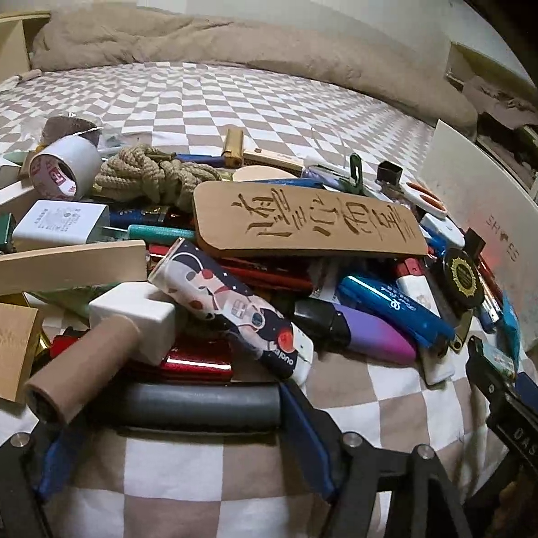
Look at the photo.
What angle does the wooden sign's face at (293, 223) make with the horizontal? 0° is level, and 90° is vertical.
15°.

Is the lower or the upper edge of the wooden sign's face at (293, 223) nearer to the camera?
The lower edge.

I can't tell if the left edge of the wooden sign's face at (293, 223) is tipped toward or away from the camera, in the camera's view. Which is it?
Toward the camera.

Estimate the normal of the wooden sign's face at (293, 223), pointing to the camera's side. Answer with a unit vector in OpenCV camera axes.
[0.36, -0.45, -0.82]

